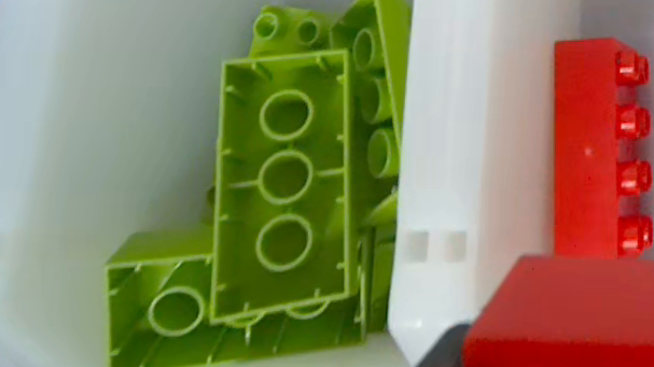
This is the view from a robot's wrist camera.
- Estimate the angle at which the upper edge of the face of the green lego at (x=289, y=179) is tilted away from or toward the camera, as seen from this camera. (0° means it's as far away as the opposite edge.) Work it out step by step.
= Normal (right, down, forward): (-0.29, -0.12, -0.95)
Result: 8° away
